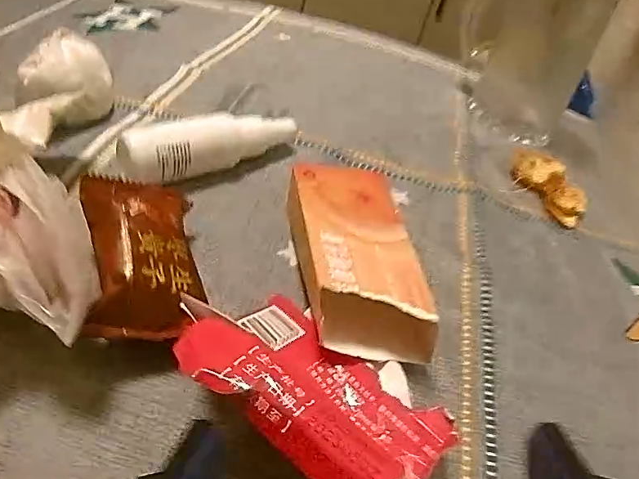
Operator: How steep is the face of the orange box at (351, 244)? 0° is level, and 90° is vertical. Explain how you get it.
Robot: Normal (right, down, forward): x=0.26, y=-0.81, z=-0.53
Up: x=0.20, y=-0.74, z=-0.64
Result: 8°.
